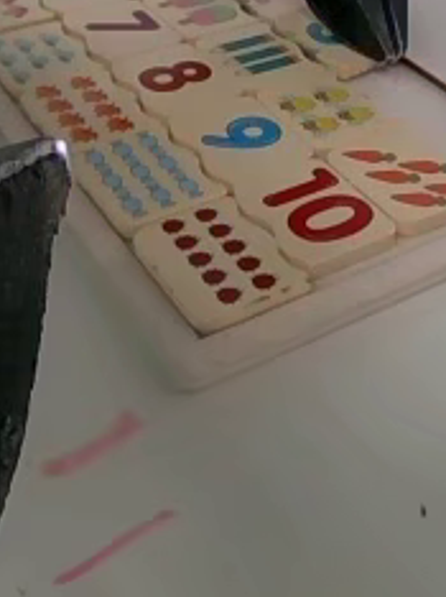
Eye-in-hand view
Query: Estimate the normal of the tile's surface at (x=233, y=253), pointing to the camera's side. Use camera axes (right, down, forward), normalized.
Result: [-0.03, -0.73, -0.68]
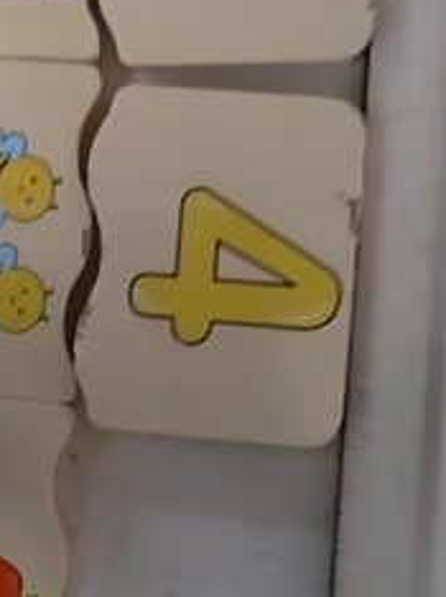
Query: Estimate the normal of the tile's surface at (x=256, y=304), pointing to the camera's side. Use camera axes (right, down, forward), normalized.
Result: [0.05, 0.06, -1.00]
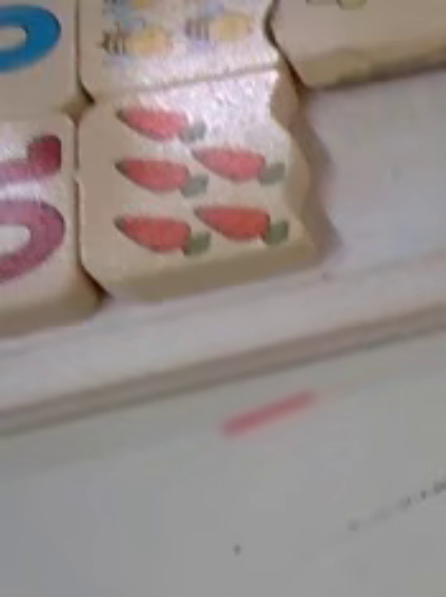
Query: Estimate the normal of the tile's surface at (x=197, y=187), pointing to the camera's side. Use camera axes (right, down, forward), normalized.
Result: [-0.40, -0.64, -0.65]
